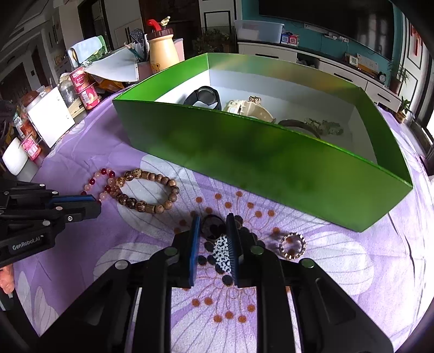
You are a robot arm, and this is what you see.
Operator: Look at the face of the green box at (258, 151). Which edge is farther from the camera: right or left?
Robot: left
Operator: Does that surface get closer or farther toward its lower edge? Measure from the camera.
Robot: farther
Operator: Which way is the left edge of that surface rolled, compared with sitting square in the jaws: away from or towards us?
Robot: away
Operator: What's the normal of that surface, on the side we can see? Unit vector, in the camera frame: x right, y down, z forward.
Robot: [-0.46, 0.73, -0.51]
